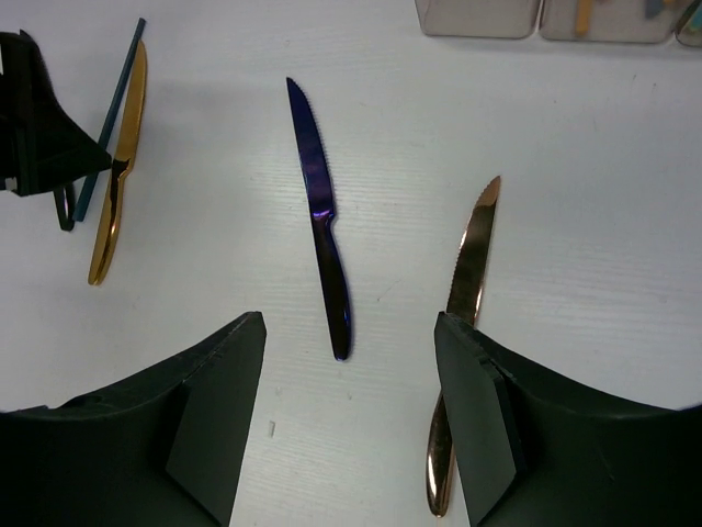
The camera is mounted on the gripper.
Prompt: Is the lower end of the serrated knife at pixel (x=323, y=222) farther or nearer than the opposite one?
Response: nearer

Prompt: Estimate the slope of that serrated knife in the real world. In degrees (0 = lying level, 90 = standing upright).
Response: 0 degrees

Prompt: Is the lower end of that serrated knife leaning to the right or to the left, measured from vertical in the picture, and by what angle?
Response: right by 10 degrees

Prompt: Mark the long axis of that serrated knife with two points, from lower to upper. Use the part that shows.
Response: (x=346, y=360) and (x=298, y=76)

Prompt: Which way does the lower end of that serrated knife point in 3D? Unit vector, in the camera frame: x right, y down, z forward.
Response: [0.17, 0.97, -0.15]

